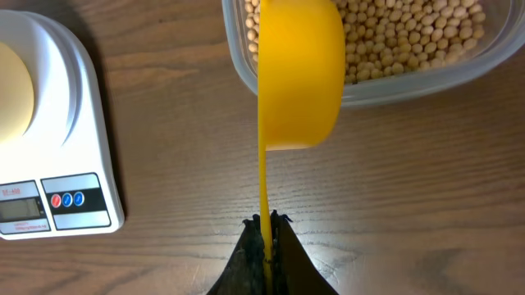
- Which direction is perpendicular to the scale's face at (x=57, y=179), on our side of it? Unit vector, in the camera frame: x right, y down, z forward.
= [-0.18, 0.19, -0.96]
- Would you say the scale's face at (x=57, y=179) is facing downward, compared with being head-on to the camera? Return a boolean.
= True
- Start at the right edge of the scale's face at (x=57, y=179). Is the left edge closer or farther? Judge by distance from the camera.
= Farther.
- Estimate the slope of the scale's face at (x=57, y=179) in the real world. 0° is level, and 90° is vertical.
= 7°.
